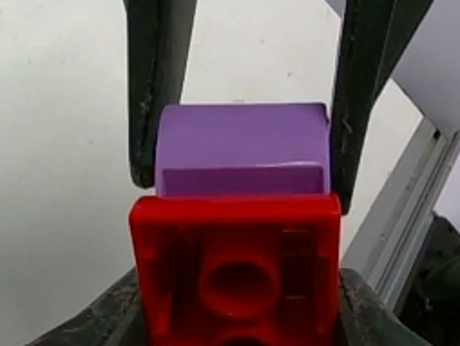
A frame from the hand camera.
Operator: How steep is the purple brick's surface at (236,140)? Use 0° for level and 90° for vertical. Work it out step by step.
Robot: Normal (right, down, forward): x=-0.04, y=-0.53, z=-0.85
Up: x=0.60, y=-0.48, z=-0.64
Result: 39 degrees.
